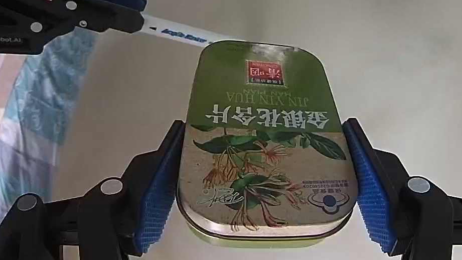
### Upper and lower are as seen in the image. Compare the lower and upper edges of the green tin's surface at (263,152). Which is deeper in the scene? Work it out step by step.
Normal (right, down, forward): x=0.04, y=-0.60, z=-0.80
Result: upper

